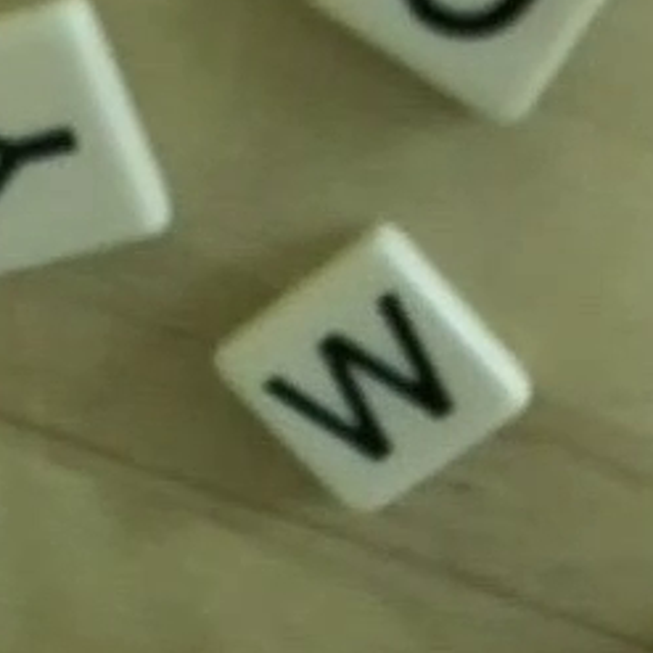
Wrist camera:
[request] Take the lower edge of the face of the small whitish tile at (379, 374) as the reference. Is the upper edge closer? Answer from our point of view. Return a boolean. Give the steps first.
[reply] Normal (right, down, forward): [-0.12, 0.41, -0.90]
Result: true
